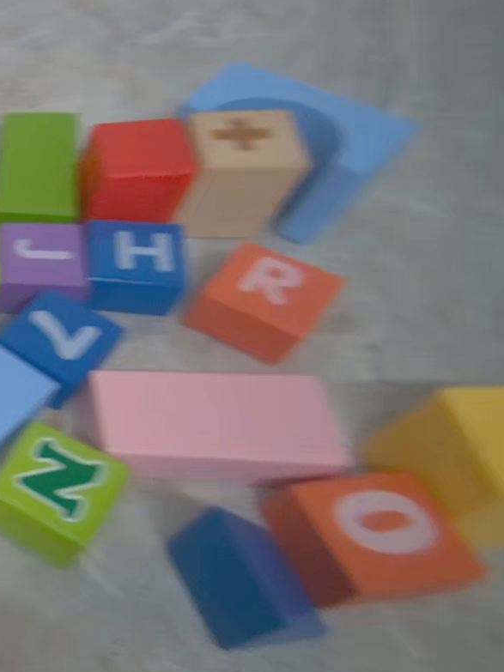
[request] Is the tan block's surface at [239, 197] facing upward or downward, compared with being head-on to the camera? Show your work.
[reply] Normal (right, down, forward): (0.21, 0.77, -0.60)
Result: down
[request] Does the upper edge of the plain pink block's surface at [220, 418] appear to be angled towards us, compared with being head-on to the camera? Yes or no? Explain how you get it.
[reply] Normal (right, down, forward): (0.42, -0.60, -0.68)
Result: no
